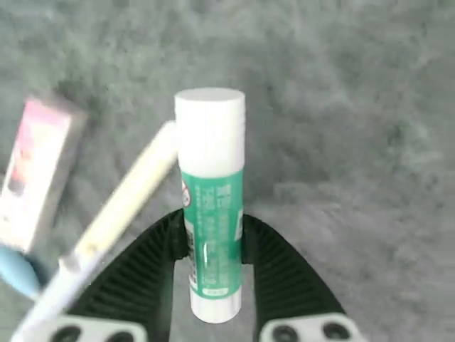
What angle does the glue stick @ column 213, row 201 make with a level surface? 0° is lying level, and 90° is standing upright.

5 degrees

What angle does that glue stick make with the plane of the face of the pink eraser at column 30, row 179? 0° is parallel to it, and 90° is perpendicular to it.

6 degrees

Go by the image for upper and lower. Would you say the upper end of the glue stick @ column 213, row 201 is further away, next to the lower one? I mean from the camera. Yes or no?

no

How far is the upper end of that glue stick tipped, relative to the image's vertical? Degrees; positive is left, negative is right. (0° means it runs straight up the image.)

2

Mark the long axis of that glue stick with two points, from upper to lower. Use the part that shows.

column 208, row 88 and column 218, row 323

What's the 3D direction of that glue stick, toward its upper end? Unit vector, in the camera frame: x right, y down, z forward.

x=-0.02, y=-0.90, z=-0.43

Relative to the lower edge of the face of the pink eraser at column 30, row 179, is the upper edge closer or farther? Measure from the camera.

closer

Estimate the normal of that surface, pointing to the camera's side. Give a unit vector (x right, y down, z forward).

x=-0.02, y=0.33, z=-0.94

